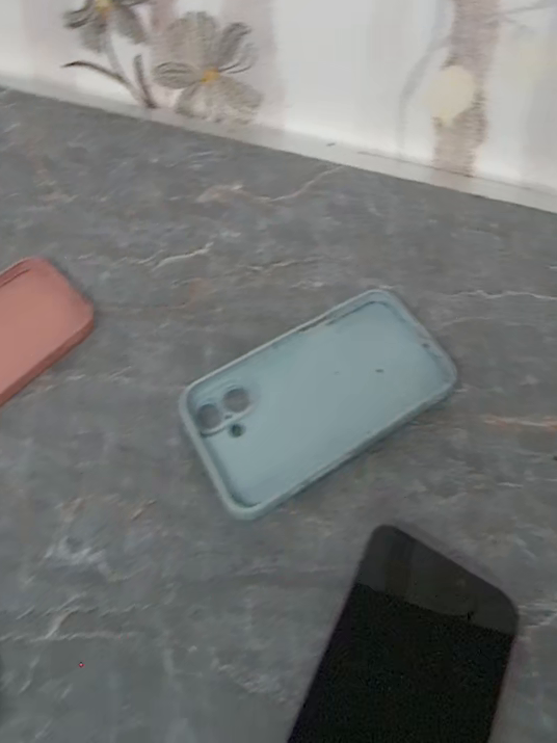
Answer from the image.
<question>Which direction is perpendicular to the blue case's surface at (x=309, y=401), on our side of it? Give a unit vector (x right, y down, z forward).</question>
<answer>x=0.02, y=-0.57, z=-0.82</answer>
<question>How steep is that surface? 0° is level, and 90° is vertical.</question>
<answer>0 degrees</answer>
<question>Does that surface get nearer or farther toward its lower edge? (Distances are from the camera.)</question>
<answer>Nearer</answer>
